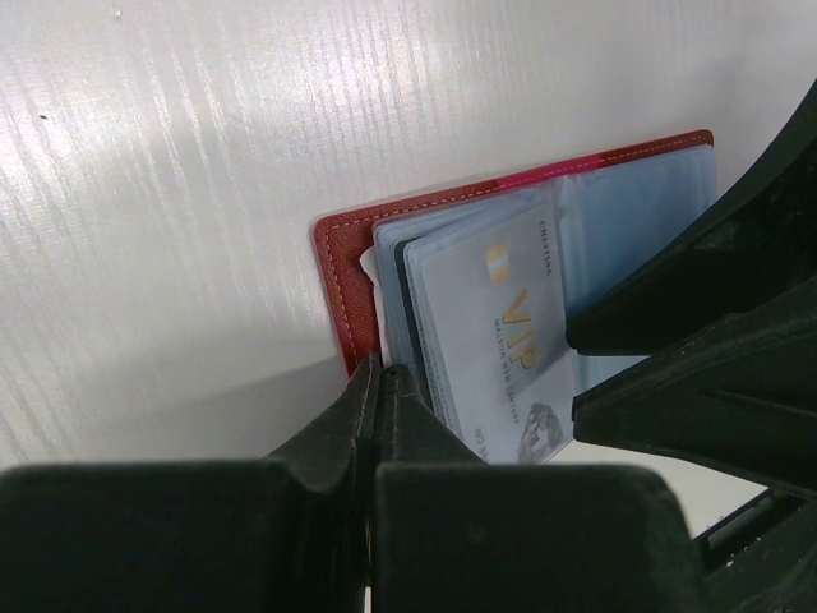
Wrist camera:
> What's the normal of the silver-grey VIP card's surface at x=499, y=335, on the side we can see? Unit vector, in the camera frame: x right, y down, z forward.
x=0.50, y=0.18, z=-0.85
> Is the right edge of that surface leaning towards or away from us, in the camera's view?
away from us
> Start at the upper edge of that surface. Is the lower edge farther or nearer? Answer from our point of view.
farther
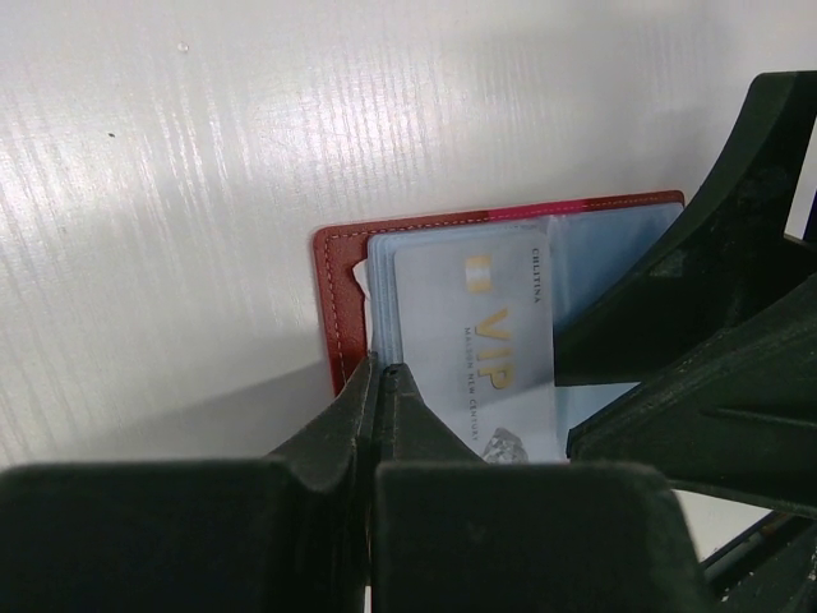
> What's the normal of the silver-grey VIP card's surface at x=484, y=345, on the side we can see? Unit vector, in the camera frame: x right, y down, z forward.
x=0.35, y=0.12, z=-0.93
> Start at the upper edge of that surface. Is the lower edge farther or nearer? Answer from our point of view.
farther
